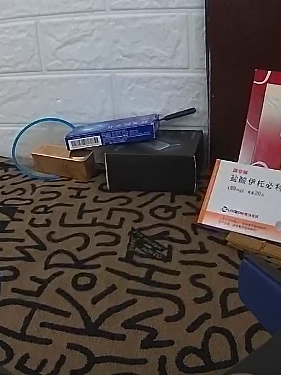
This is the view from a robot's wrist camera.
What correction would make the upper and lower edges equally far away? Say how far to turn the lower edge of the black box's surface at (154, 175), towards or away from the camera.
Turn it 17 degrees towards the camera
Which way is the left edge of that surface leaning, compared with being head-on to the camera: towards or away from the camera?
Away
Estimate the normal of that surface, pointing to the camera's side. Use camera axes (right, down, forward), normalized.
(-0.23, 0.31, -0.92)
